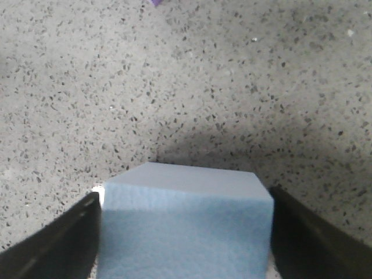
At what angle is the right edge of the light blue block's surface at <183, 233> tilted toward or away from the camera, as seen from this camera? 5° toward.
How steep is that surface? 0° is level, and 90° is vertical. 3°.
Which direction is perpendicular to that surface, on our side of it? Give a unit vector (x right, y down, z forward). [-0.08, 0.00, -1.00]
